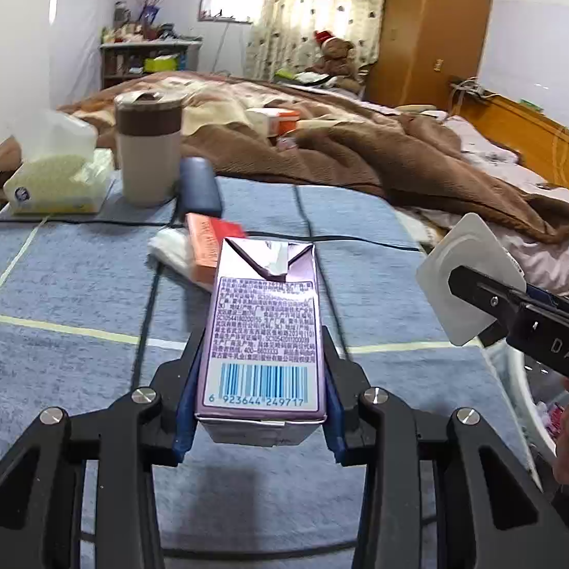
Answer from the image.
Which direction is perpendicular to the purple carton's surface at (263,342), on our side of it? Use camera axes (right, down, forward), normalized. (0.07, -0.58, -0.81)
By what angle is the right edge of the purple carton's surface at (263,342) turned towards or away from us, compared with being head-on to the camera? away from us by 1 degree
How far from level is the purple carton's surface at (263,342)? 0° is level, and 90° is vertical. 13 degrees
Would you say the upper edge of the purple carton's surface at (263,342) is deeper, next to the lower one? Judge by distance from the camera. yes
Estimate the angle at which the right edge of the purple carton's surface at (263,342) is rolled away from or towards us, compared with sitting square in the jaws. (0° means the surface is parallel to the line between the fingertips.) 0 degrees
